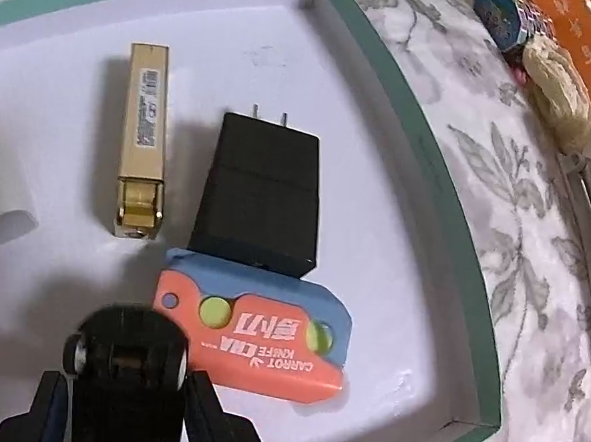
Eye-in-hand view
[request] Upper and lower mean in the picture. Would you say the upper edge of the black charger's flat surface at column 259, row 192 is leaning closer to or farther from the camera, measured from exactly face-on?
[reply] Farther from the camera
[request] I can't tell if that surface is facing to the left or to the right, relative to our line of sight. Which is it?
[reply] To the right
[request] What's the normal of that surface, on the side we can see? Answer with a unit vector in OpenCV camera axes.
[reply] (0.35, -0.39, -0.85)
